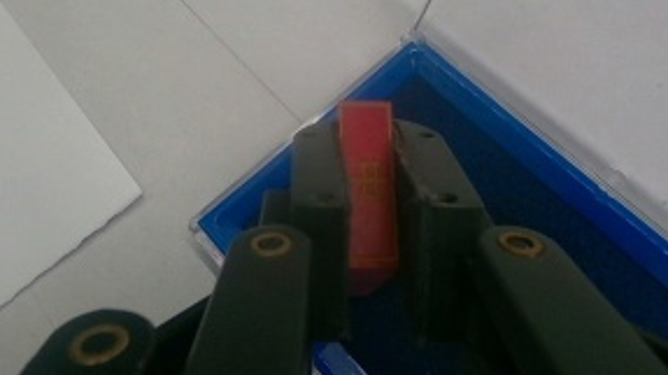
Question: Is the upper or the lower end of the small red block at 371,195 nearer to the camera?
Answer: The lower end

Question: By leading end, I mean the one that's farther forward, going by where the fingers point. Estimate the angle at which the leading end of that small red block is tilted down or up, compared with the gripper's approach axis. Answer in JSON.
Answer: {"direction": "up", "degrees": 45}

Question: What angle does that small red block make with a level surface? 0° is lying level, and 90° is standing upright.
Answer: 3°

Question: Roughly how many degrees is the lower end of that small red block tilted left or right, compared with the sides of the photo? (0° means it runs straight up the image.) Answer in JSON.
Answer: {"direction": "right", "degrees": 3}

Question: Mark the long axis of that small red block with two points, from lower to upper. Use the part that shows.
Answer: 377,294 and 366,100

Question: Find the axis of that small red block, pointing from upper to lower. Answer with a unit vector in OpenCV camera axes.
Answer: [0.02, 0.93, -0.37]

